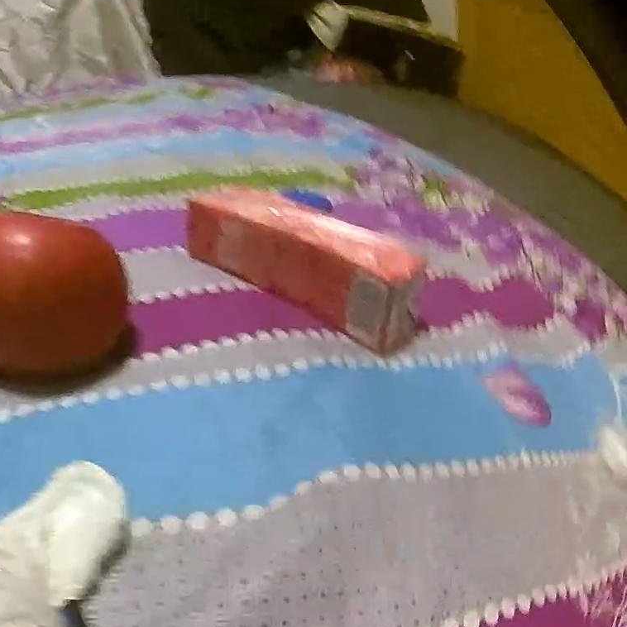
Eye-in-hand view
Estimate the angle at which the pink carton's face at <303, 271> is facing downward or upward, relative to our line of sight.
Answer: 5° downward.
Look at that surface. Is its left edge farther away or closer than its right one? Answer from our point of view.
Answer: Farther away.
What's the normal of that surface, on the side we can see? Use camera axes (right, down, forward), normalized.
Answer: (-0.49, 0.12, -0.86)
